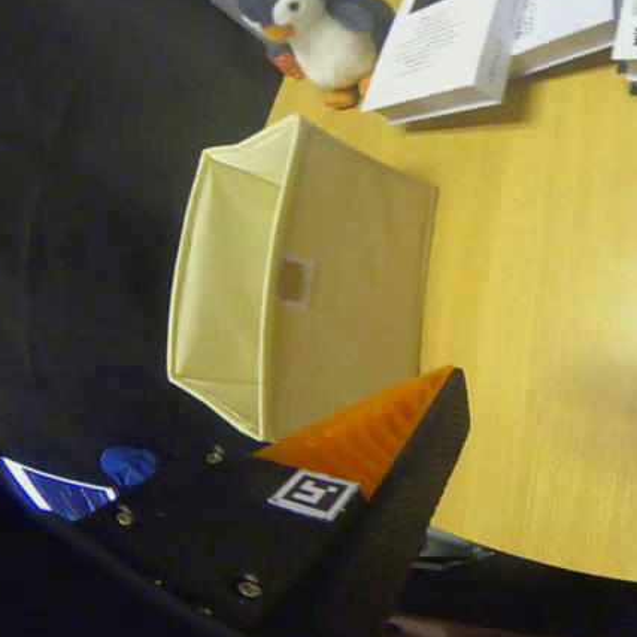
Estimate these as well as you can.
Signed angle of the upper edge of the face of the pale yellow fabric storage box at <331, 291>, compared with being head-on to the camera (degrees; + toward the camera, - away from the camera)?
6
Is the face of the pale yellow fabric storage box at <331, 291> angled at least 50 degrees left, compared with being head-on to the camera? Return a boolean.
False
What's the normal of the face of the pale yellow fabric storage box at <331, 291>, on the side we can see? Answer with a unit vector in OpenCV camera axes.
(0.62, 0.12, -0.77)
